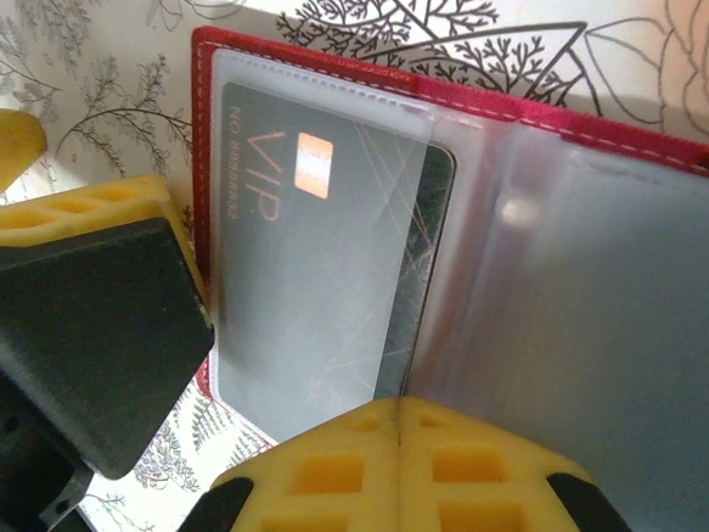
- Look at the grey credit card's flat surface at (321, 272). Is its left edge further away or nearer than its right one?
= further away
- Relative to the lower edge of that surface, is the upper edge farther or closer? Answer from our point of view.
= closer
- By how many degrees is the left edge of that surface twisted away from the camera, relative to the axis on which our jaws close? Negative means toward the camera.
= 32
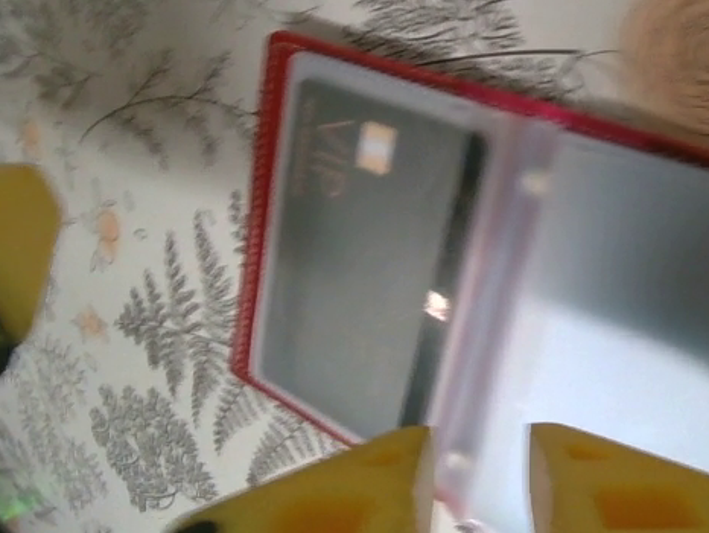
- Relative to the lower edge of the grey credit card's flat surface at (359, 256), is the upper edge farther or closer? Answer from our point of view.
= closer
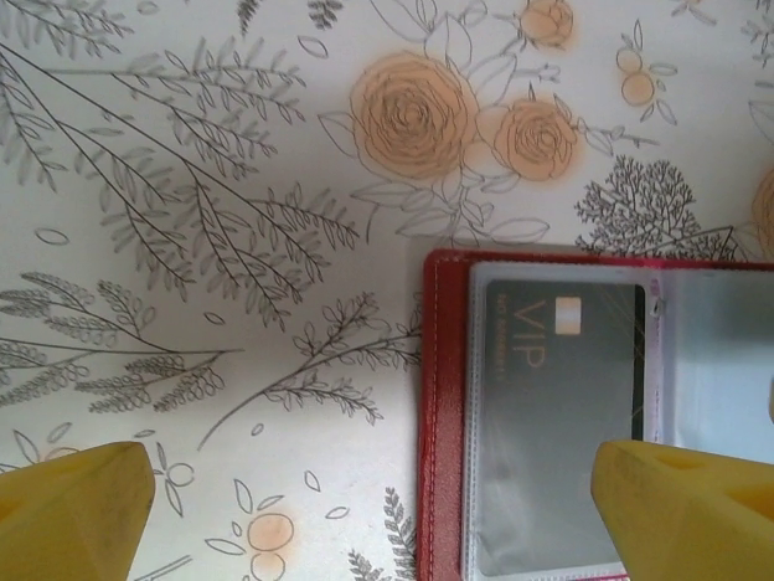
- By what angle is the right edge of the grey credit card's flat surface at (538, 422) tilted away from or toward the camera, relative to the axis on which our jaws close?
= 0°
